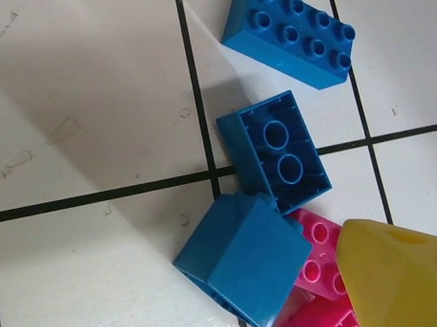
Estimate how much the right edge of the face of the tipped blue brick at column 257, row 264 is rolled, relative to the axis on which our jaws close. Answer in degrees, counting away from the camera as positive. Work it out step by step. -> Normal (right, down, forward): x=0.47, y=-0.01, z=-0.88
Line between the fingertips: x=0.98, y=-0.02, z=0.18
Result: 17
